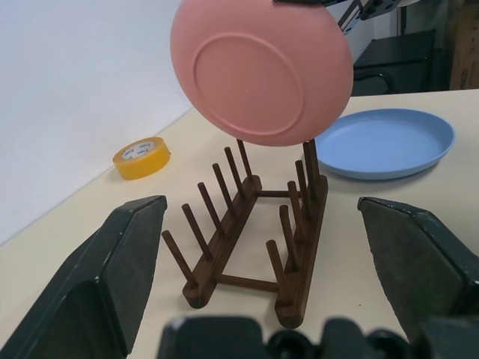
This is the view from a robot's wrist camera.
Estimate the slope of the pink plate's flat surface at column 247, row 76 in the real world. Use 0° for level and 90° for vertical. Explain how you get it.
Normal (right, down, forward): [-0.42, 0.68, -0.60]
Up: [-0.26, -0.81, -0.53]
Result: 83°.
